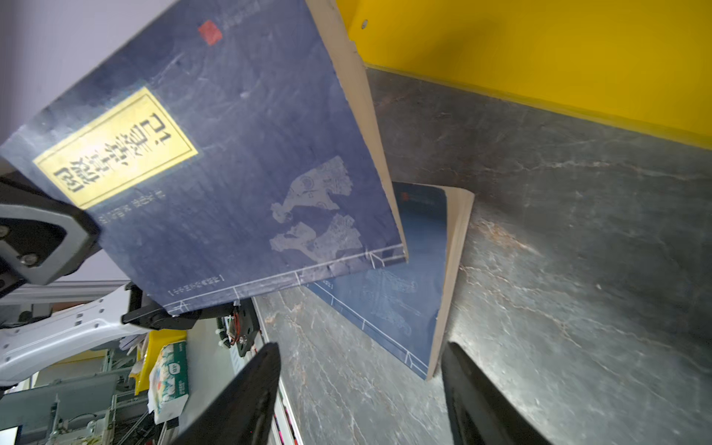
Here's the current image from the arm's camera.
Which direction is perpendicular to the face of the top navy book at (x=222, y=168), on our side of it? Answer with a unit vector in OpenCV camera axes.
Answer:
x=-0.19, y=0.54, z=-0.82
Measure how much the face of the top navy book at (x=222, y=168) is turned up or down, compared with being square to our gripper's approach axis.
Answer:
5 deg down
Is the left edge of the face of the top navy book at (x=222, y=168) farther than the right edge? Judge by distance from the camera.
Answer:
yes
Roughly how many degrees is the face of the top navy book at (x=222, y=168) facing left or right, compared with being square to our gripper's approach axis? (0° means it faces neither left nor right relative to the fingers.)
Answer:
11 deg left
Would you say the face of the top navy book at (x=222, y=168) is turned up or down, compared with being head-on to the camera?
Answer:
down
